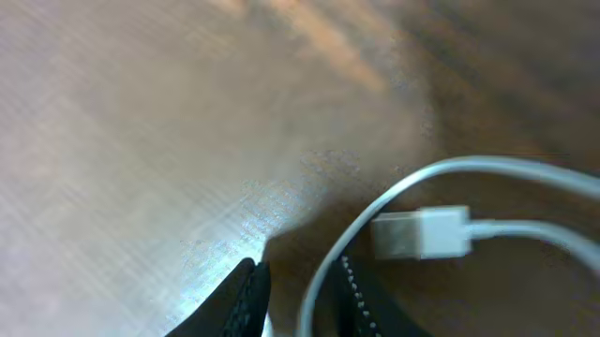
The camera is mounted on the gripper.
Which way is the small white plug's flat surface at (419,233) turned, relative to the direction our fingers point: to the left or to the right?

left

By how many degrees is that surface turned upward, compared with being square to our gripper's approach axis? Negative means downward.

30

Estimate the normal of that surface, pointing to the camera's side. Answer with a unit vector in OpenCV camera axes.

(-0.21, -0.07, -0.97)

